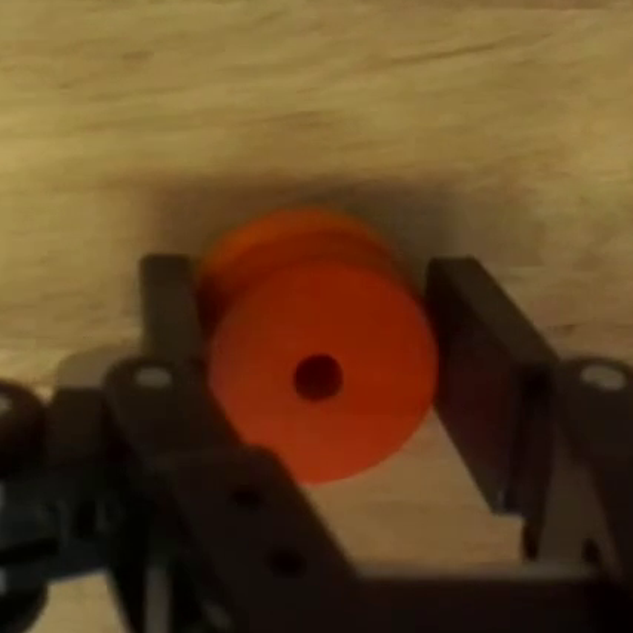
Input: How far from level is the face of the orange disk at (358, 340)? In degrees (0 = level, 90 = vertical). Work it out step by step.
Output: Normal (right, down, forward): [0.15, 0.38, -0.91]
Up: [0.21, 0.38, -0.90]
Result: 4°.
